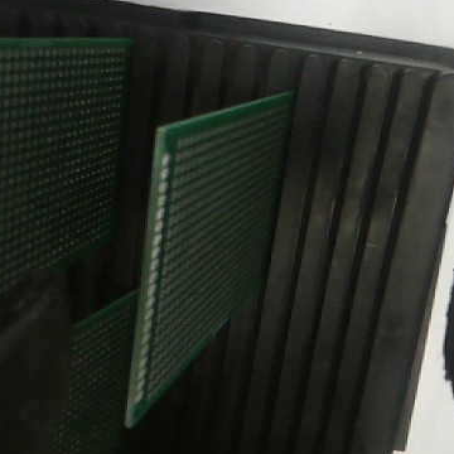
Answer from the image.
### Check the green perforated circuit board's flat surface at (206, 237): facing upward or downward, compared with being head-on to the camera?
down

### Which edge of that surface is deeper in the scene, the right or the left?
right

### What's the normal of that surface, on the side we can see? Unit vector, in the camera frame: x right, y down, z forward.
x=0.92, y=0.24, z=-0.31

